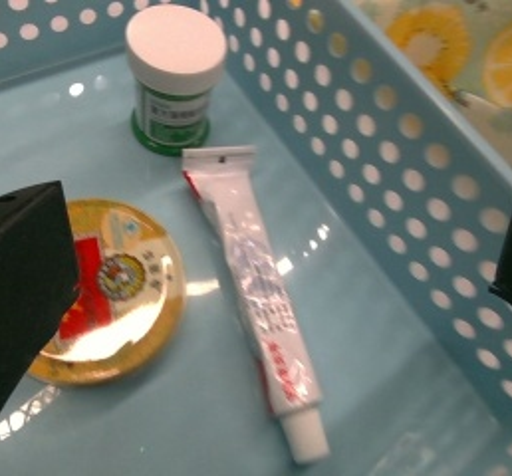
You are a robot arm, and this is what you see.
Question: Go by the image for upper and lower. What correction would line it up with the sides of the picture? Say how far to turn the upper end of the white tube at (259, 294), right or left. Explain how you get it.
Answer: Ends: upper (206, 142); lower (318, 459)
Result: Turn it 20° right.

